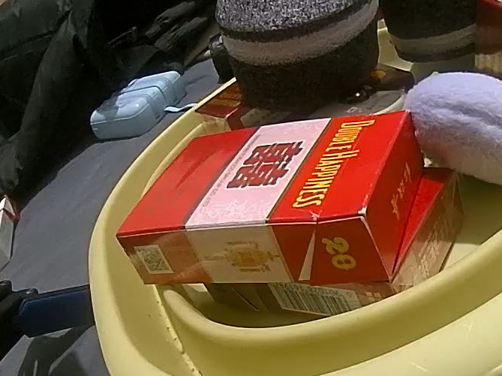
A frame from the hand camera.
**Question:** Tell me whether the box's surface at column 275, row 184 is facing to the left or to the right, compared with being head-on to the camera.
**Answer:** To the left

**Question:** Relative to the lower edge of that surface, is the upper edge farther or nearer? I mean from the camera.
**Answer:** Farther

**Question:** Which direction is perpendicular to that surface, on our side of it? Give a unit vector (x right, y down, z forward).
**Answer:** [-0.36, -0.80, -0.48]

